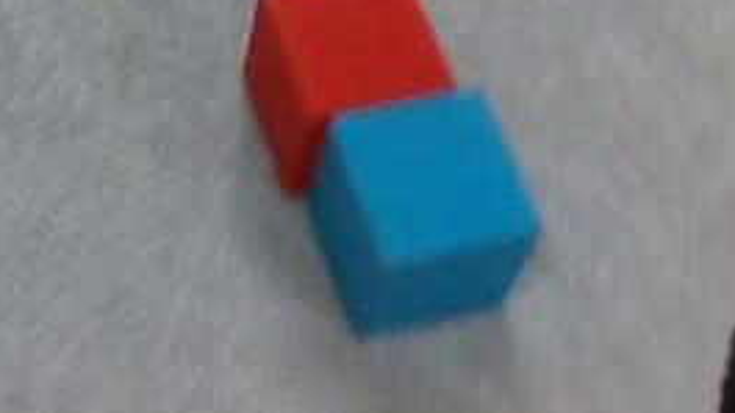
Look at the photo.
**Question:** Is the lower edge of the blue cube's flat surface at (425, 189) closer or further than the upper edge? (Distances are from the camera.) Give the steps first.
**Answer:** Normal (right, down, forward): (0.15, -0.46, -0.88)
Result: closer

